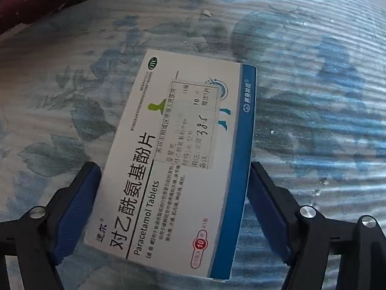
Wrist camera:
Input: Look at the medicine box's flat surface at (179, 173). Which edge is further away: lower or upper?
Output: The upper edge.
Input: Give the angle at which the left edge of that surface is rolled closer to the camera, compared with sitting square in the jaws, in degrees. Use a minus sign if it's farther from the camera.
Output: -5
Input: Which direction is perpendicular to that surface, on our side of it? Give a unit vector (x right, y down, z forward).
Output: (0.01, -0.36, -0.93)
